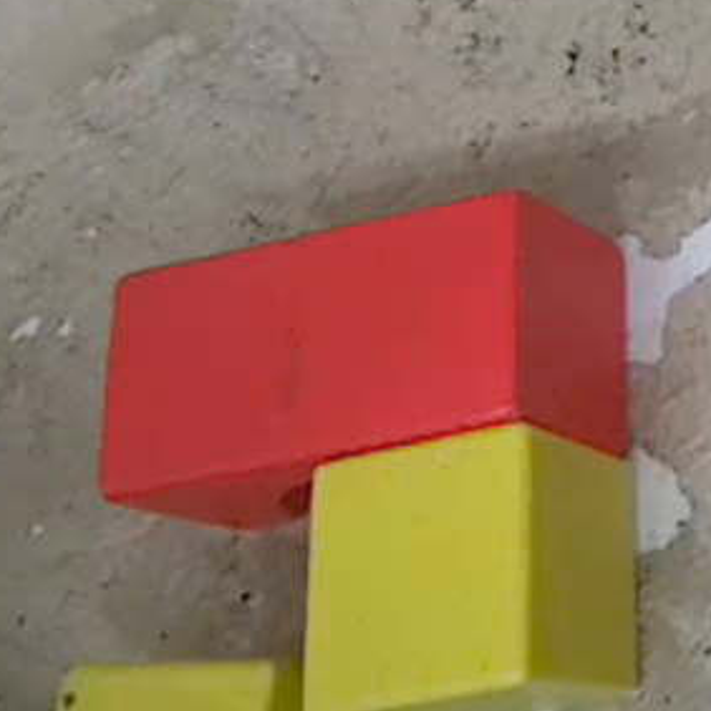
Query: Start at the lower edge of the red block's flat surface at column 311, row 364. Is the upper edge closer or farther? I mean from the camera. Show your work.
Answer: Normal (right, down, forward): x=-0.57, y=-0.22, z=-0.79
Result: Farther.
